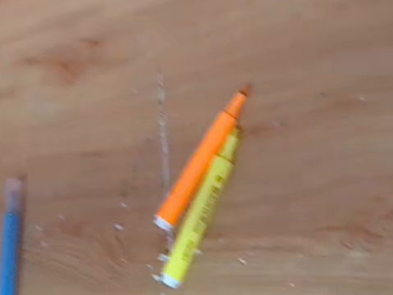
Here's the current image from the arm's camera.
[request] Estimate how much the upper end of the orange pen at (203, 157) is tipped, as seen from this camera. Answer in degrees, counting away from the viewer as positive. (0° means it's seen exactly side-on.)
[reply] 10
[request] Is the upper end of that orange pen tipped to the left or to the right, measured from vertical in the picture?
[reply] right
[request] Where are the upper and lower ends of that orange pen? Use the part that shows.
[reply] (248, 84) and (160, 228)
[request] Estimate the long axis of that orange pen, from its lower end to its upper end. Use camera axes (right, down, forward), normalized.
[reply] (0.53, -0.83, 0.18)
